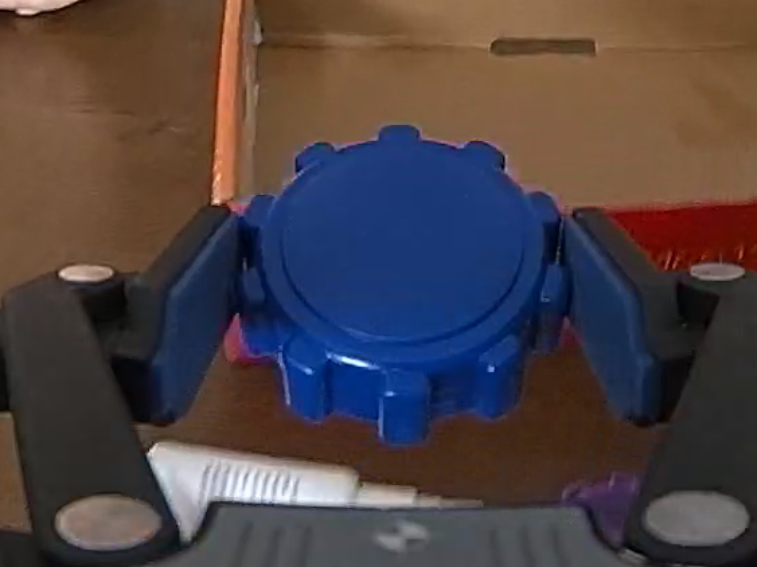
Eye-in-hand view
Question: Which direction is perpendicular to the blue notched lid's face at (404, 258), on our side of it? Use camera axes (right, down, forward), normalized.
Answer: x=-0.04, y=-0.60, z=-0.80

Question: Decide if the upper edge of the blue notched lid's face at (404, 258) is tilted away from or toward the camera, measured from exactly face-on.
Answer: away from the camera

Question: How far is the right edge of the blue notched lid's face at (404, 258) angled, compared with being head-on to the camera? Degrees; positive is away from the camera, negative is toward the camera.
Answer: -1

